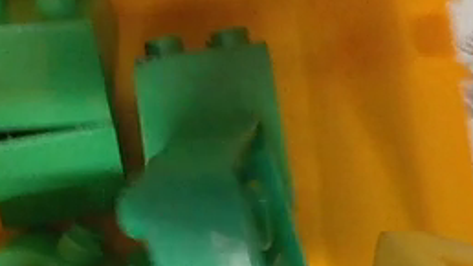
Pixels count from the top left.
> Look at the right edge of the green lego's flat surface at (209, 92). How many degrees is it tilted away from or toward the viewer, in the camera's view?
Away by 3 deg.
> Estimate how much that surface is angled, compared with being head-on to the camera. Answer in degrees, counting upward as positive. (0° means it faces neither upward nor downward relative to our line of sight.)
5
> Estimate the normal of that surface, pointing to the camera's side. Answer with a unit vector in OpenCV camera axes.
x=0.09, y=-0.03, z=-1.00
